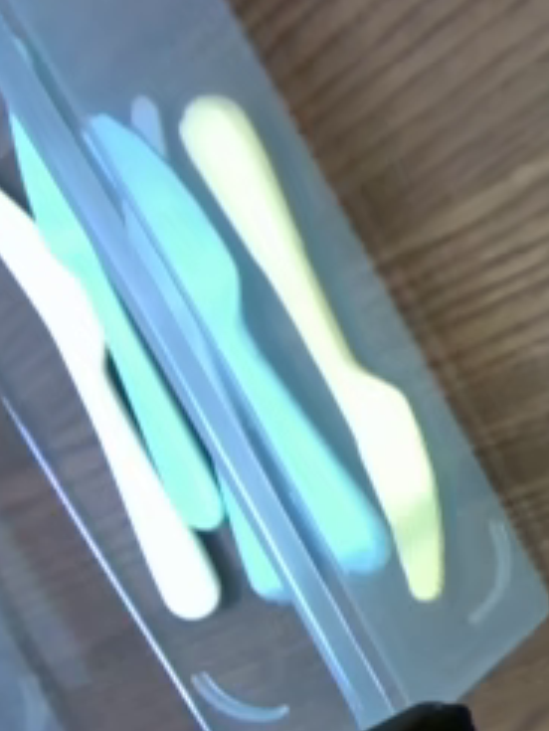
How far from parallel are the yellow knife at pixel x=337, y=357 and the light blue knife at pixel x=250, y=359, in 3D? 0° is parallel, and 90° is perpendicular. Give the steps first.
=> Ends: upper x=195, y=98; lower x=462, y=583
Axis, lower to upper (right, down, forward): x=-0.41, y=-0.89, z=0.17
Other ends: upper x=114, y=113; lower x=368, y=574
Other axis, lower to upper: x=-0.40, y=-0.89, z=0.23
Result: 3 degrees
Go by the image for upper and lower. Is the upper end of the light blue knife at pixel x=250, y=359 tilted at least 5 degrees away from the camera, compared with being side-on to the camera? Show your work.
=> Ends: upper x=114, y=113; lower x=368, y=574
Axis, lower to upper (right, down, forward): x=-0.40, y=-0.89, z=0.23
Result: yep
